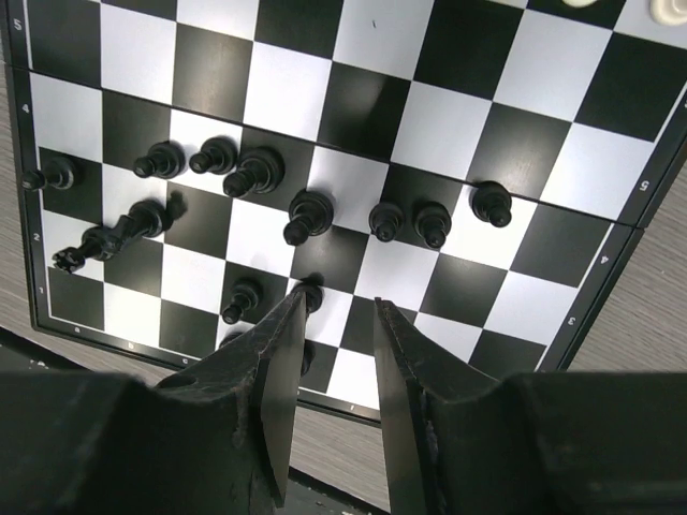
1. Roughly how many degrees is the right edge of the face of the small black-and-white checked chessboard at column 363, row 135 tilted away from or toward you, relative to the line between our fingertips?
Toward me by 7°
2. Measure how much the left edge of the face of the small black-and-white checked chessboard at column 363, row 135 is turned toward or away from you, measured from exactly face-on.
Away from me by 5°
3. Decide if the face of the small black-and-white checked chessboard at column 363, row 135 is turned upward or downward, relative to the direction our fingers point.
Upward
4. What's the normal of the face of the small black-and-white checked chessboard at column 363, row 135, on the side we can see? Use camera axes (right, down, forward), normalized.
[-0.13, 0.39, -0.91]
